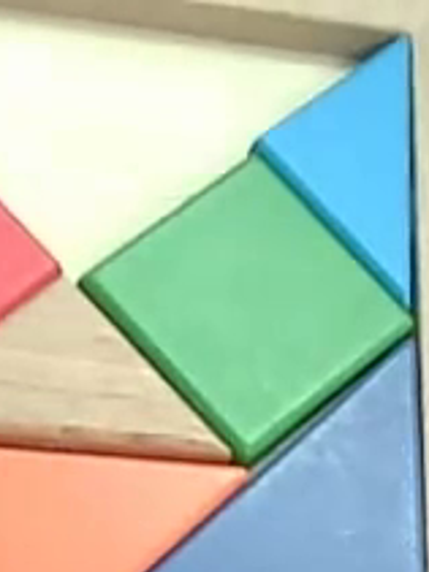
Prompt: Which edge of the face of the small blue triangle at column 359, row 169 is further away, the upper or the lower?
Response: the upper edge

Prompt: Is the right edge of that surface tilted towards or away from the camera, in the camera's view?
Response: away from the camera

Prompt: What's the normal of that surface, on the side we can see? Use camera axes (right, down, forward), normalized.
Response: (0.24, -0.51, -0.82)

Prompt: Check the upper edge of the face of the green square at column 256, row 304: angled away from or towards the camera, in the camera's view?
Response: away from the camera

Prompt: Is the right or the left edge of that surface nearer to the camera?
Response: the left edge

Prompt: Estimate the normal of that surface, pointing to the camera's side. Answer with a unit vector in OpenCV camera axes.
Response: (0.21, -0.51, -0.84)

